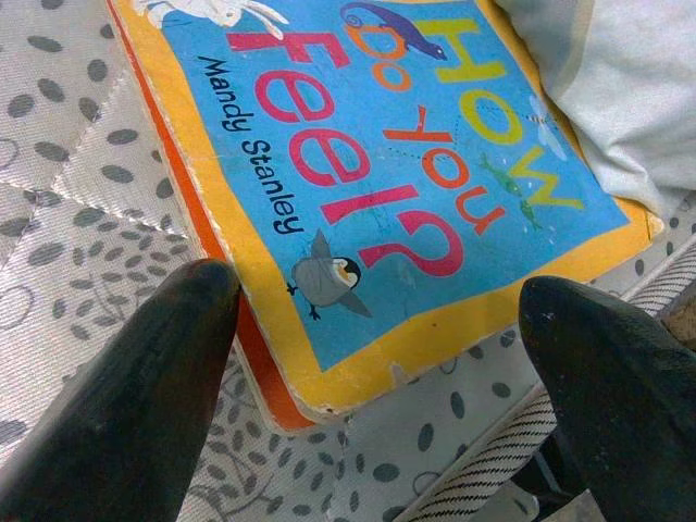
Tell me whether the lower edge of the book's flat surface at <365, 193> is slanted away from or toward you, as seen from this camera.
Toward me
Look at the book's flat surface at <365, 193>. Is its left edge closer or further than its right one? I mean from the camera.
Closer
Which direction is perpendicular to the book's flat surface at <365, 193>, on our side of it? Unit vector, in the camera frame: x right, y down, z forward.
x=0.36, y=-0.39, z=-0.85
